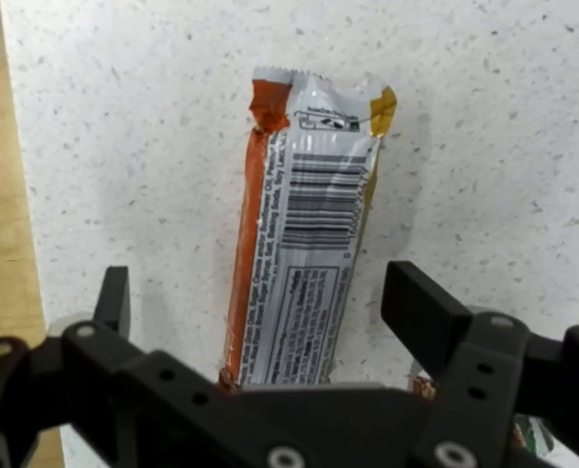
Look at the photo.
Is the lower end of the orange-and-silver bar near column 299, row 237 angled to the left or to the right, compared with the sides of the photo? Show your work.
Ends: lower column 267, row 400; upper column 332, row 71
Result: Left.
